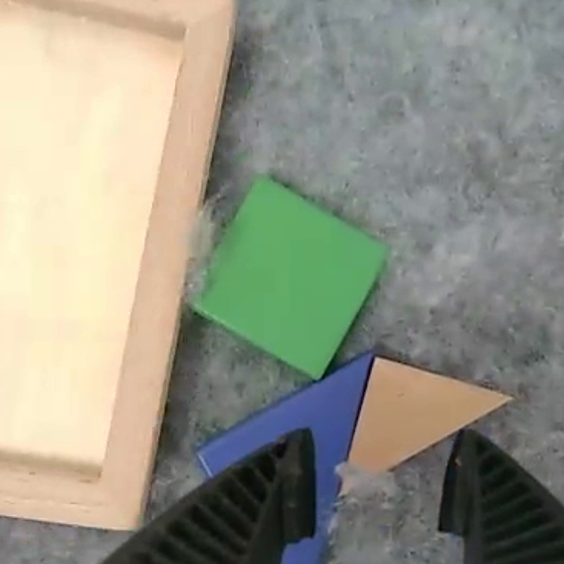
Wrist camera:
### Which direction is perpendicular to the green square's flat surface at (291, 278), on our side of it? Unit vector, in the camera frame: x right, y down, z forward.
x=0.02, y=-0.09, z=-1.00

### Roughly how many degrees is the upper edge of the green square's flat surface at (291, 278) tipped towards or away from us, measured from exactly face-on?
5 degrees away.

